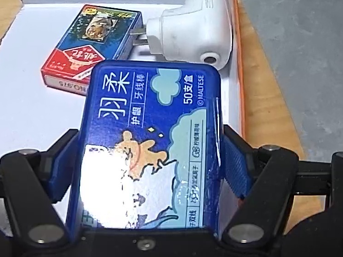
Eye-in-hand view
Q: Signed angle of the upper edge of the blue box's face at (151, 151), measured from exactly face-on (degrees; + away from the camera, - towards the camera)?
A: 17
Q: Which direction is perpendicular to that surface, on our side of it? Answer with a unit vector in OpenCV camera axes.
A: [0.03, -0.35, -0.93]
